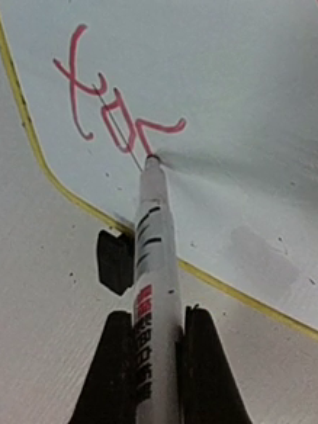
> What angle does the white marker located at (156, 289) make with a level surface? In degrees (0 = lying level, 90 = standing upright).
43°.
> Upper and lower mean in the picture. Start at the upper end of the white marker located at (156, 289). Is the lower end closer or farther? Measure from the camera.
Closer.
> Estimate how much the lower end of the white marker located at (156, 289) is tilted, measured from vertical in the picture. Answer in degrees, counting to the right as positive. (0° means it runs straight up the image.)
0
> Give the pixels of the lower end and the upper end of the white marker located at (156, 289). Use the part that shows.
(157, 423) and (155, 156)
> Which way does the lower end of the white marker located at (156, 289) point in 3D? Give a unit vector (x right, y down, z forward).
x=0.01, y=0.53, z=-0.85
